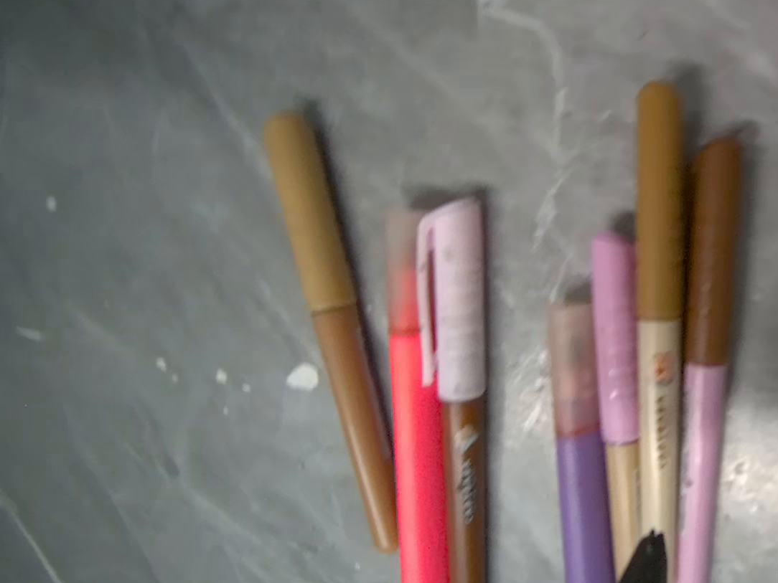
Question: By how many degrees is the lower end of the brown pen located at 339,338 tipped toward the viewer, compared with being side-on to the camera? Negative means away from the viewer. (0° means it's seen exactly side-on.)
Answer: -4

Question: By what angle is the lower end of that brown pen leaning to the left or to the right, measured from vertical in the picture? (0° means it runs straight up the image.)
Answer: Right by 14 deg.

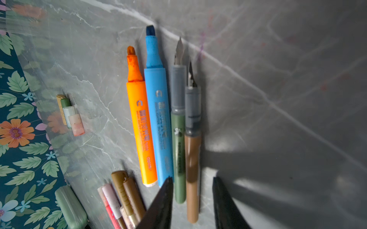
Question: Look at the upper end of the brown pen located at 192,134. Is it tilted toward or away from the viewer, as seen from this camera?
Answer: Toward.

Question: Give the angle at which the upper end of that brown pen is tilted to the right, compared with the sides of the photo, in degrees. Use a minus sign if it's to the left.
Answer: 0

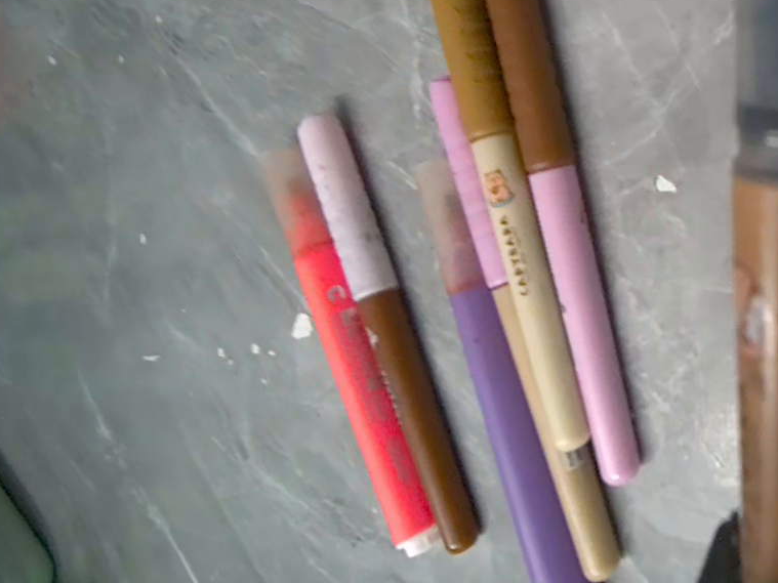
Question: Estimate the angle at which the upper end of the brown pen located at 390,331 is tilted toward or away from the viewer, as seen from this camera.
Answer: Away by 3 deg.

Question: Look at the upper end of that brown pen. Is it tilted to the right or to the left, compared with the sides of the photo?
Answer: Left.

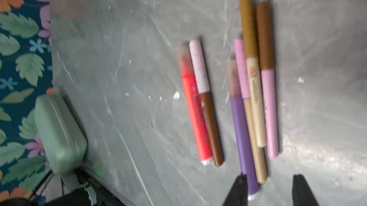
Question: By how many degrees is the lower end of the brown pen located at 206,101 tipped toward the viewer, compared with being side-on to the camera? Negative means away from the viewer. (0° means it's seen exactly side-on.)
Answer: -2

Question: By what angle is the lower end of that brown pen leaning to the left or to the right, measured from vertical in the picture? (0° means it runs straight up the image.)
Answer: Right by 12 deg.

